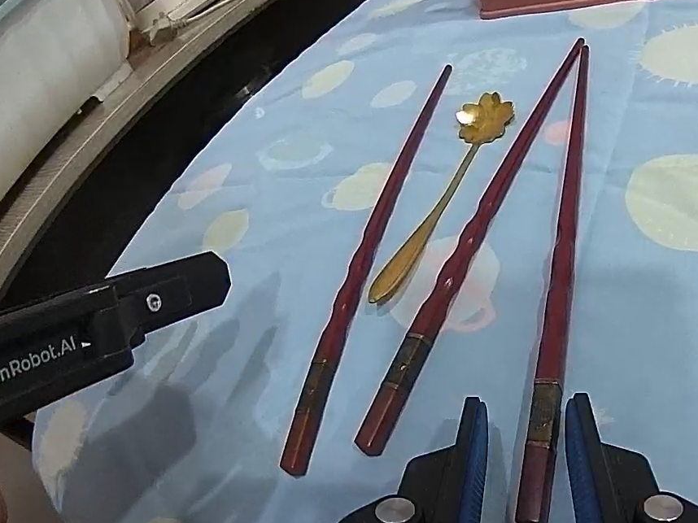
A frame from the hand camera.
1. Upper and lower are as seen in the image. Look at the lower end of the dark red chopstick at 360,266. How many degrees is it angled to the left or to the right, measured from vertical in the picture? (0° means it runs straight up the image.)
Left by 21 degrees.
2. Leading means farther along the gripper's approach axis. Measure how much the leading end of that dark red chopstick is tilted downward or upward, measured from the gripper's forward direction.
Up by 38 degrees.
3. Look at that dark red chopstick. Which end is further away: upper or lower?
Upper.
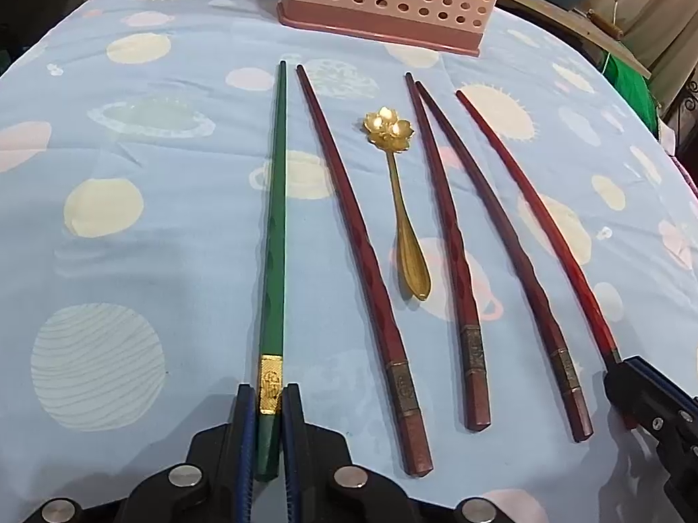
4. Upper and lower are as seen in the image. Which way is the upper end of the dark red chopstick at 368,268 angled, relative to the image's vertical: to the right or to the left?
Left.
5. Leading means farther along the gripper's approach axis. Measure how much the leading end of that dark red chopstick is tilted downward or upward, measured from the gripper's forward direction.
Up by 43 degrees.
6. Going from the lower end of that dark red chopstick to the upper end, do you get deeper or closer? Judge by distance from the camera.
Deeper.
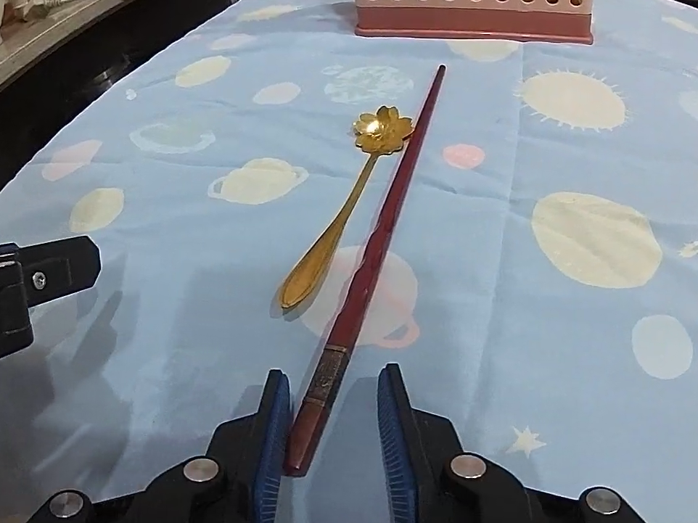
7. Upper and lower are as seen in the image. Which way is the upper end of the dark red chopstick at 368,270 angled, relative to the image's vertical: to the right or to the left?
Right.
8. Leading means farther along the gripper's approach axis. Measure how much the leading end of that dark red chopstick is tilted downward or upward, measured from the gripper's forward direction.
Up by 37 degrees.
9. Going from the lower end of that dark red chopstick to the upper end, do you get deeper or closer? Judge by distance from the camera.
Deeper.
